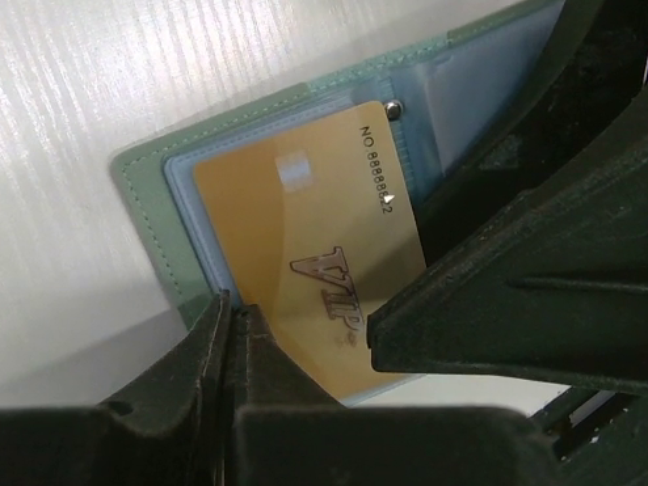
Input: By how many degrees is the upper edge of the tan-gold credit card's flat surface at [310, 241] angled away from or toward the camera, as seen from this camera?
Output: toward the camera by 15 degrees
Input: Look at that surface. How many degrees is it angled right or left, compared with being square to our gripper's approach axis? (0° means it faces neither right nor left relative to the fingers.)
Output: right by 5 degrees
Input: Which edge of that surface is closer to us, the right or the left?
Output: the left edge
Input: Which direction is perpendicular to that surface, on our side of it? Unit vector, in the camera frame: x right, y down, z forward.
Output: (0.19, 0.26, -0.95)
